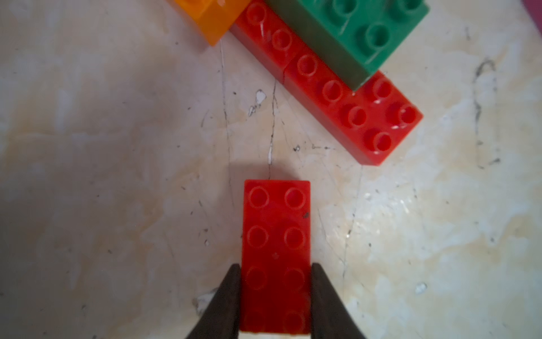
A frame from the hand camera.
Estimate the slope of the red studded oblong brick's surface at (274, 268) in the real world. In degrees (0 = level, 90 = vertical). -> 12°
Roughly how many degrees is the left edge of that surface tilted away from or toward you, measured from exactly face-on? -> Away by 1°
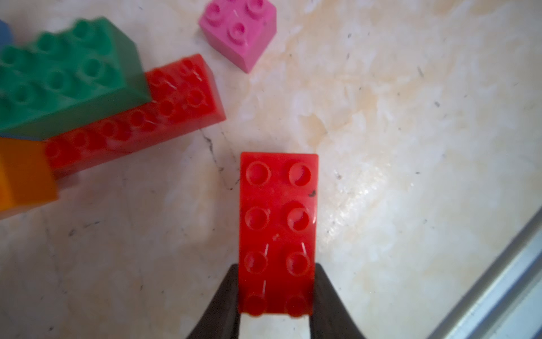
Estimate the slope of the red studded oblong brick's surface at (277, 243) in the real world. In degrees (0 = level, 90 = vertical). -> 2°
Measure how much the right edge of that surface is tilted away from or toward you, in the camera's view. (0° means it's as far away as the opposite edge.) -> Away by 2°
